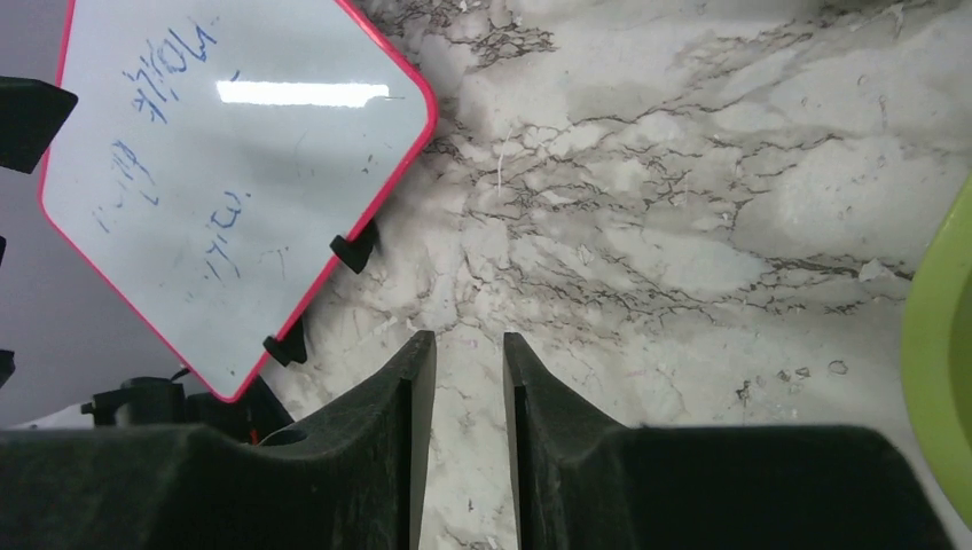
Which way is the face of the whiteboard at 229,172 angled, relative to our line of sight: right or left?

Left

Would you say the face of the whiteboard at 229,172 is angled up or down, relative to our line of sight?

Down

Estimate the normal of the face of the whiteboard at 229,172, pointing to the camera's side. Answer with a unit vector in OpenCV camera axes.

[-0.39, 0.37, -0.84]

